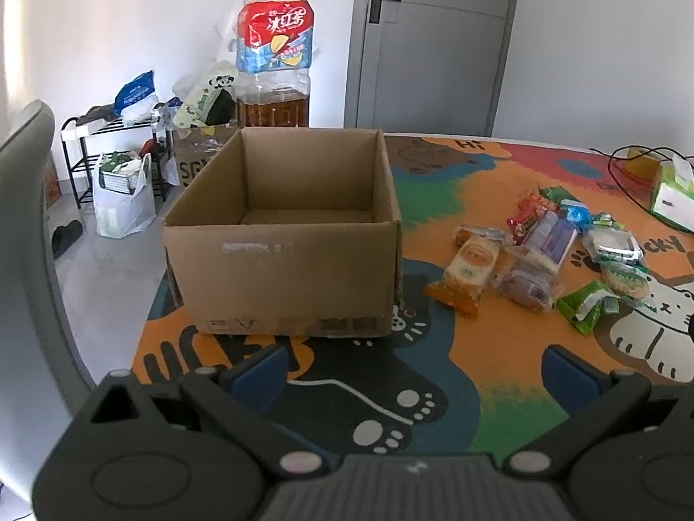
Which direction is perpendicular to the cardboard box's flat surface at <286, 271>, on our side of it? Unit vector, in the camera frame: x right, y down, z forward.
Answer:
x=-0.02, y=0.61, z=-0.79
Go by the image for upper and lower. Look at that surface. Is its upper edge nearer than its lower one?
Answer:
yes
